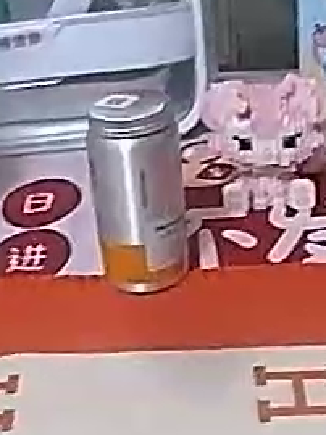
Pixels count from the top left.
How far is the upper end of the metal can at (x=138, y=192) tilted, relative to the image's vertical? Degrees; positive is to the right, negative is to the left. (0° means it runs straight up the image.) -5
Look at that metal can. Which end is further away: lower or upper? lower
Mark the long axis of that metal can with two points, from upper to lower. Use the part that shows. (x=131, y=91) and (x=147, y=292)
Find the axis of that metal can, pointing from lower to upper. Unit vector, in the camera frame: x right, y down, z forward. (-0.07, -0.91, -0.42)
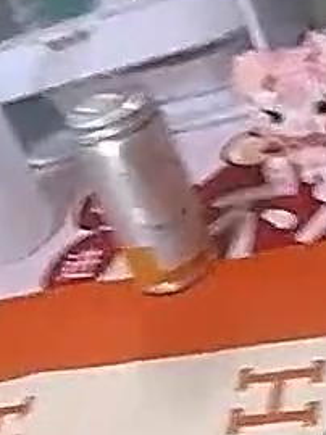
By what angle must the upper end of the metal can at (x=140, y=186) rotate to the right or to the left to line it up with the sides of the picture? turn it right by 24 degrees
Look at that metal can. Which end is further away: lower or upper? lower
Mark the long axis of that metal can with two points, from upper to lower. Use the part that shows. (x=96, y=87) and (x=186, y=285)
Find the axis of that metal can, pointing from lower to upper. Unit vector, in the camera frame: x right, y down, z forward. (-0.40, -0.85, -0.34)
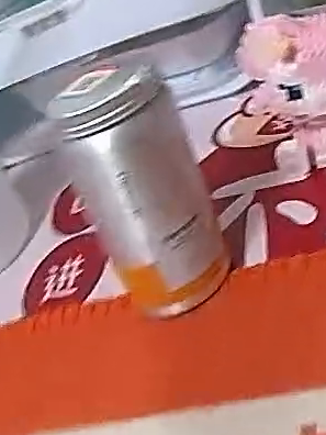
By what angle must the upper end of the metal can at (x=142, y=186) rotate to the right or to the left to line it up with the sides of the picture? turn it right by 23 degrees
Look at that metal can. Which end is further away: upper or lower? lower
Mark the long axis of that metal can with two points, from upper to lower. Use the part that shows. (x=94, y=65) and (x=197, y=306)
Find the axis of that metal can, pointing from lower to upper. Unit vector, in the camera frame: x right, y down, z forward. (-0.40, -0.81, -0.43)
